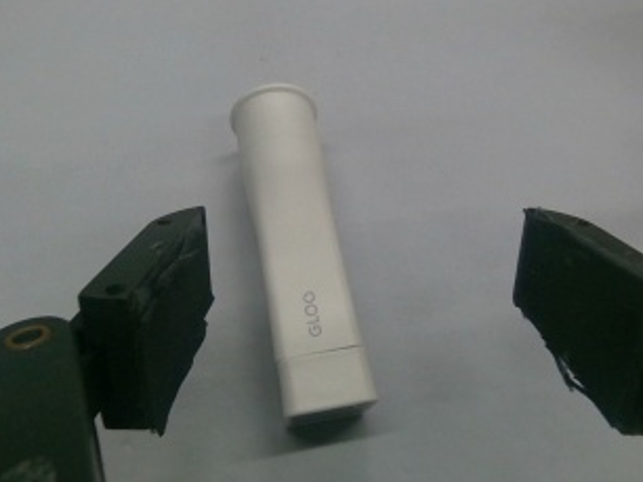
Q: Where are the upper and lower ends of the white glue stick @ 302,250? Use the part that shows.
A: 270,84 and 334,421
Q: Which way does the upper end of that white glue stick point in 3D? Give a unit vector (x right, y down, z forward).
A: [-0.19, -0.87, 0.45]
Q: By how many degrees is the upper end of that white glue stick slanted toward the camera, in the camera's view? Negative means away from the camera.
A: -30
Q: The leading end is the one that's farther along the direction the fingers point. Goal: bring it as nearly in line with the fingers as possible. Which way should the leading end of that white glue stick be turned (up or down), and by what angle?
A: Turn it down by 44 deg
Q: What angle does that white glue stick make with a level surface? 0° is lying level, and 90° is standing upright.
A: 2 deg
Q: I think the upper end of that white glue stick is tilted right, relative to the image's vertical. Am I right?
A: No
